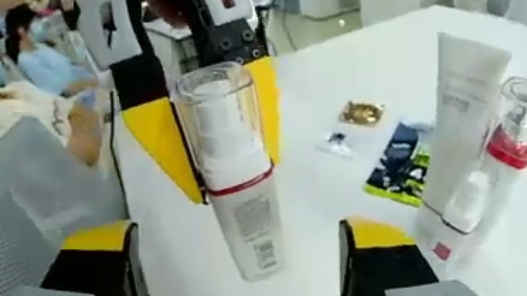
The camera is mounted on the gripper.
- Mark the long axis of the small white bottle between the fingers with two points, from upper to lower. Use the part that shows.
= (x=210, y=65) and (x=263, y=278)
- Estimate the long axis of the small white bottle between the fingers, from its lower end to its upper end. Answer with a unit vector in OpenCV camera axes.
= x=-0.15, y=-0.84, z=-0.52
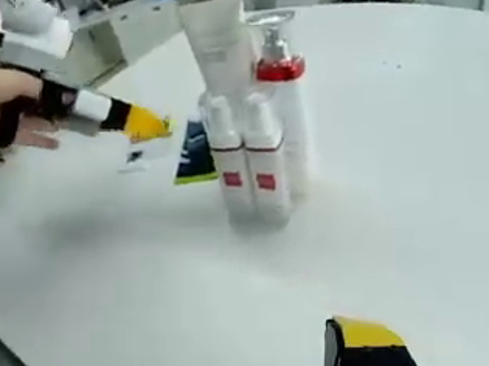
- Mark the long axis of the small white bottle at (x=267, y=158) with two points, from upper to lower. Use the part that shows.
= (x=254, y=93) and (x=277, y=224)
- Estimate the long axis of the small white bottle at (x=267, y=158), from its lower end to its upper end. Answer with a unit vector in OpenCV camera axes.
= x=-0.18, y=-0.82, z=-0.55
